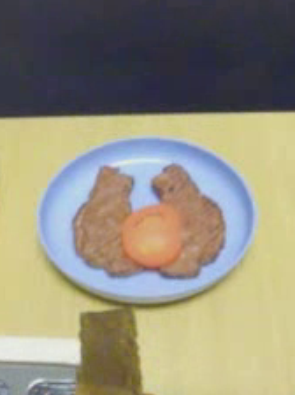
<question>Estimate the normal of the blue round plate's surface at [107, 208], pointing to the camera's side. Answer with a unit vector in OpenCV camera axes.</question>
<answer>(0.01, -0.62, -0.79)</answer>
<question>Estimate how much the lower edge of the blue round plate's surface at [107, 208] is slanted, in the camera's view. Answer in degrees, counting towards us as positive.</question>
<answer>37</answer>
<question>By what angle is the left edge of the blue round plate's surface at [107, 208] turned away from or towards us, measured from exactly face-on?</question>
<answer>3° away from us.</answer>
